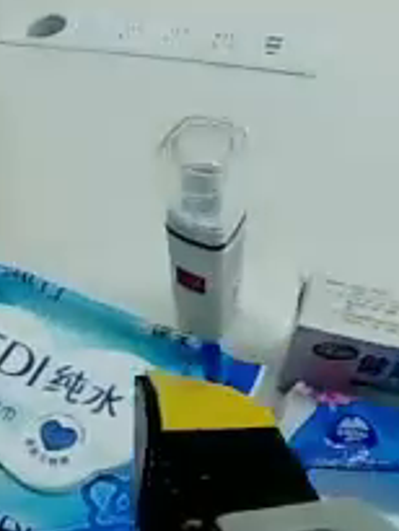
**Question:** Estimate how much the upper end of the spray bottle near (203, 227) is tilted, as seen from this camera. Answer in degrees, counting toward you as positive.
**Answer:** 46

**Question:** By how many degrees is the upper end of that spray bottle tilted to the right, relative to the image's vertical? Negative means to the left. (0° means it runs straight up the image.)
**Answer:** -1

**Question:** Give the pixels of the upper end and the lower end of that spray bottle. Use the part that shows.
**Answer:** (198, 117) and (203, 338)

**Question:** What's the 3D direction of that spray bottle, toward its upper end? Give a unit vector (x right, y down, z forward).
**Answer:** (-0.02, -0.67, -0.74)

